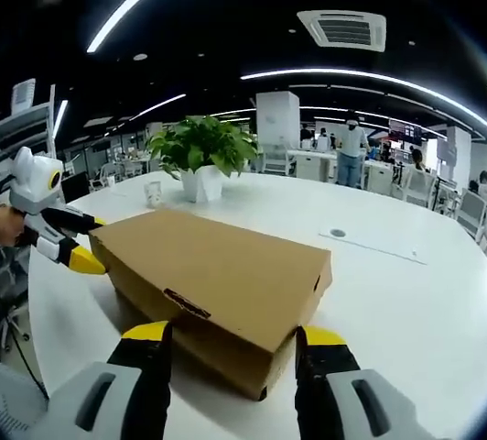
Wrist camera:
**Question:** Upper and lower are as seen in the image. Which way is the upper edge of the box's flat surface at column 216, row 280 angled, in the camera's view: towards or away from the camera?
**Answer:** away

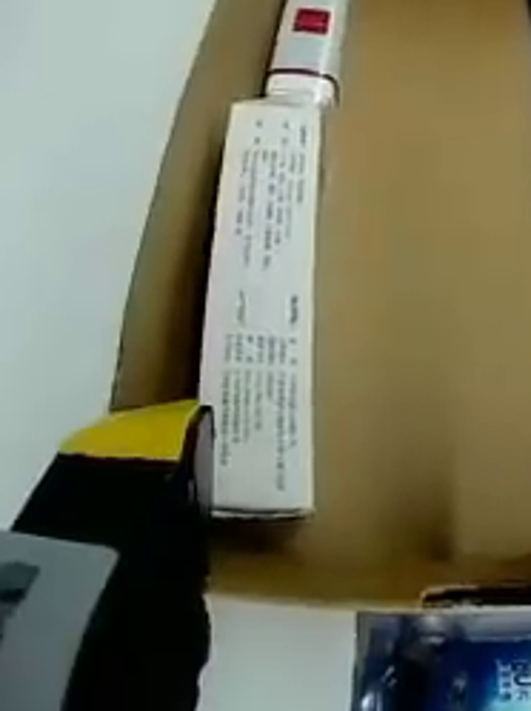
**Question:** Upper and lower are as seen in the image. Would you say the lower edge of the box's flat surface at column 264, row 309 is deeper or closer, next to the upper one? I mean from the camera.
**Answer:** closer

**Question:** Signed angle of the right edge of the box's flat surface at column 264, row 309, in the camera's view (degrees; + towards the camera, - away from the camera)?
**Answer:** 4

